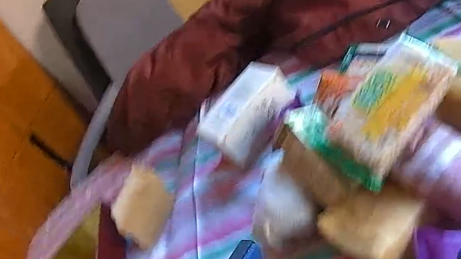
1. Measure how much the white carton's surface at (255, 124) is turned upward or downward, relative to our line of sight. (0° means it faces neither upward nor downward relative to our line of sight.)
15 degrees down
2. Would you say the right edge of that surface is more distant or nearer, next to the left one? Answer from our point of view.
more distant
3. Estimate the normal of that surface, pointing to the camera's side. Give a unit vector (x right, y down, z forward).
(0.47, 0.22, -0.85)
